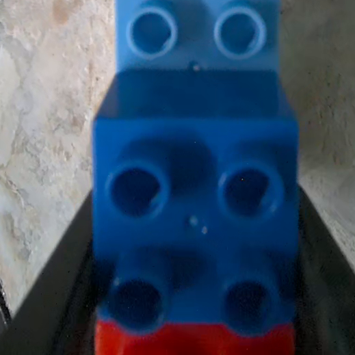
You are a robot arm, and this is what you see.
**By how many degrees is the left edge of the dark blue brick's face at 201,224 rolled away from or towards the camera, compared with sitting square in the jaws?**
Away by 3°

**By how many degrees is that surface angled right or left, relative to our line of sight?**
Left by 1°

